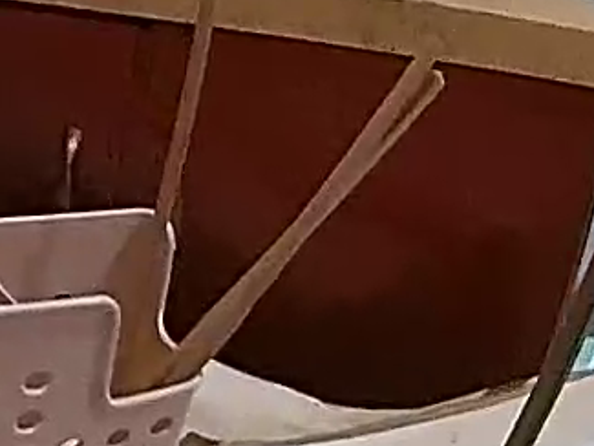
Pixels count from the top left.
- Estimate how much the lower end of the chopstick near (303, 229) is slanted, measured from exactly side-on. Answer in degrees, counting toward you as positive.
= -4
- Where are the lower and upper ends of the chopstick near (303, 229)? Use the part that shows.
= (158, 389) and (436, 61)
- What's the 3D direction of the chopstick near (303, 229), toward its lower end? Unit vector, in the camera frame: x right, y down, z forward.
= [-0.67, 0.74, 0.07]
